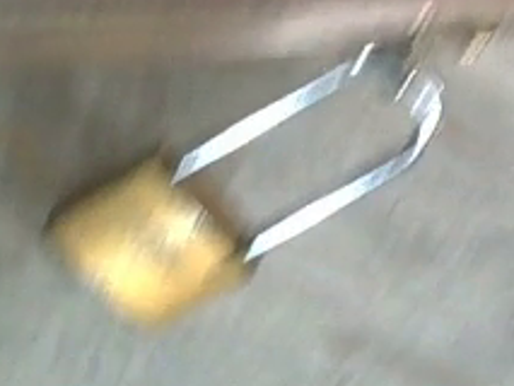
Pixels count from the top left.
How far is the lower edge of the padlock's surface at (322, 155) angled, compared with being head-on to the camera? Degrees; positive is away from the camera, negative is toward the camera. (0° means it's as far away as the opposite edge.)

-3

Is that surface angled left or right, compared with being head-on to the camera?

right

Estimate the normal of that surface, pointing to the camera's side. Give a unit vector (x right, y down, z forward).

(0.40, -0.02, -0.92)

